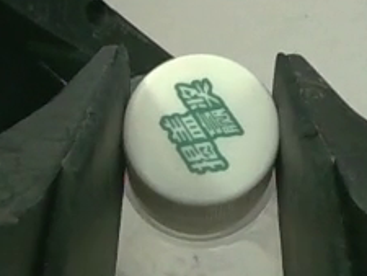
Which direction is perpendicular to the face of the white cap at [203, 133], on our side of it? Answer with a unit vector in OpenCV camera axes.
x=-0.05, y=-0.32, z=-0.94
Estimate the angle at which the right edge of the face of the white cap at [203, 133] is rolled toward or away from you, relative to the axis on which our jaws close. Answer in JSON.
{"direction": "toward", "degrees": 1}
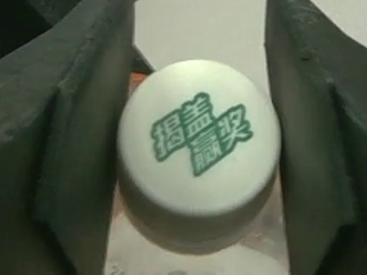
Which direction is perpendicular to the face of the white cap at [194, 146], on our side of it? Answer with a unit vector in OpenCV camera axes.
x=-0.12, y=-0.39, z=-0.91
